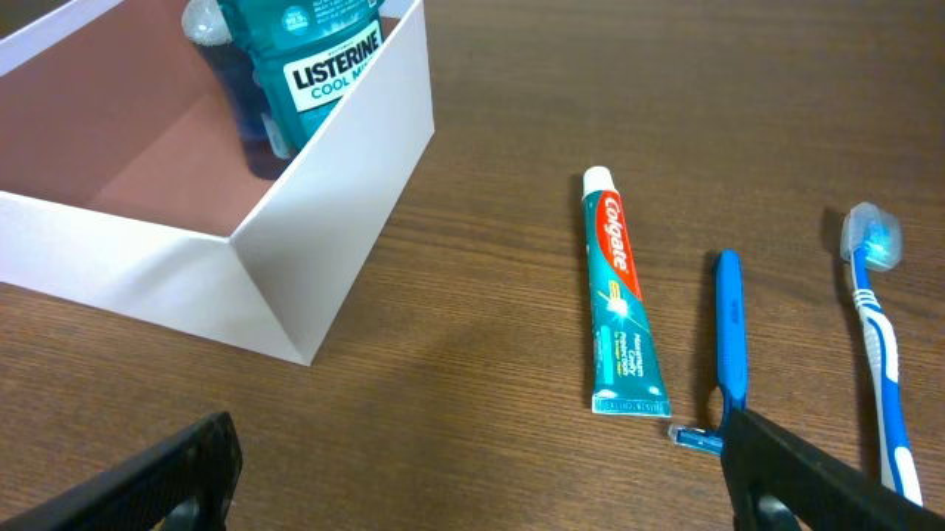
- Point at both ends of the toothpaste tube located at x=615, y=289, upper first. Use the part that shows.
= x=595, y=166 and x=636, y=418
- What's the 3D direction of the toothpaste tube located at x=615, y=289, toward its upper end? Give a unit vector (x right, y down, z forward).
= x=0.01, y=-0.85, z=0.53
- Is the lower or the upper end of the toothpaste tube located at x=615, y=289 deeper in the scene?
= Upper
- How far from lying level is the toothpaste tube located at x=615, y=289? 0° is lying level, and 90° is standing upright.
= 6 degrees
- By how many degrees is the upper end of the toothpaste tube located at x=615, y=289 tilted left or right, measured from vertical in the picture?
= Left by 9 degrees
